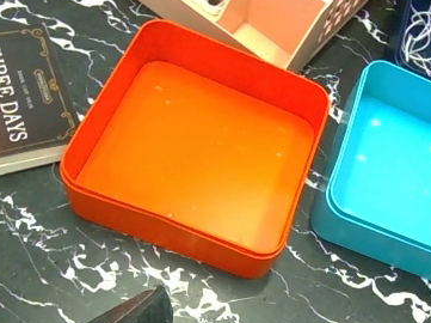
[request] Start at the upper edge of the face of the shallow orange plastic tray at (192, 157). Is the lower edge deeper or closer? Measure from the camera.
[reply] closer
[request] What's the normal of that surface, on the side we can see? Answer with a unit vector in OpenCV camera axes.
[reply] (0.11, -0.50, -0.86)
